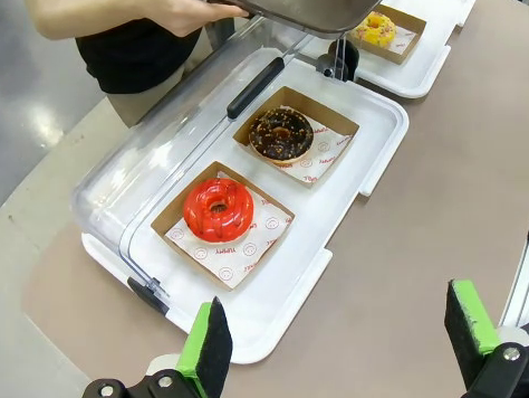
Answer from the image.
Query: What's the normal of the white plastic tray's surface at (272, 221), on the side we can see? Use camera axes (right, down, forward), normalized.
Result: [-0.04, -0.47, -0.88]
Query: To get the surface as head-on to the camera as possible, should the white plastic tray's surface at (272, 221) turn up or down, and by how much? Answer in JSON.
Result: {"turn": "down", "degrees": 25}
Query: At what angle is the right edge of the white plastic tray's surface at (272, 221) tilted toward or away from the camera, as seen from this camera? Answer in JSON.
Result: {"direction": "toward", "degrees": 1}
